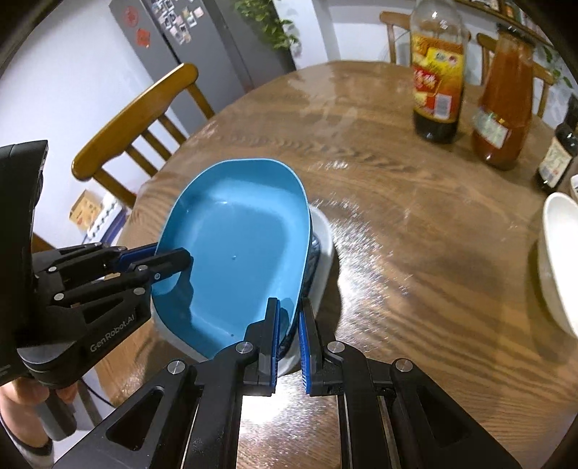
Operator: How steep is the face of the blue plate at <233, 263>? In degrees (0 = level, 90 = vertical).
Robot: 9 degrees
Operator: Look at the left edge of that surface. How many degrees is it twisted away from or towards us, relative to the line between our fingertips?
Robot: away by 15 degrees
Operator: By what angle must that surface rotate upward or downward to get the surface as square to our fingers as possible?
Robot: turn it down by 35 degrees
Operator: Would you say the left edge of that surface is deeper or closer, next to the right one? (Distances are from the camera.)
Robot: deeper
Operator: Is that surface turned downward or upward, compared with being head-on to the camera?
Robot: up
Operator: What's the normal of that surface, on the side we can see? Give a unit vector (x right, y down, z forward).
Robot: x=-0.25, y=-0.38, z=-0.89
